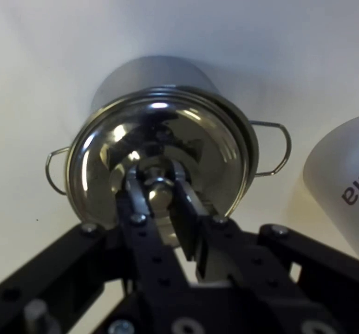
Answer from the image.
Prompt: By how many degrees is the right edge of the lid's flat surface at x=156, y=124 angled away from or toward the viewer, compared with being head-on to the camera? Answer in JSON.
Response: {"direction": "away", "degrees": 8}

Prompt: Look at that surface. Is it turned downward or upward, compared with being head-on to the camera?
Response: down

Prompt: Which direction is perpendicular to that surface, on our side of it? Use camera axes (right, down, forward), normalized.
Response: [0.19, 0.41, -0.89]

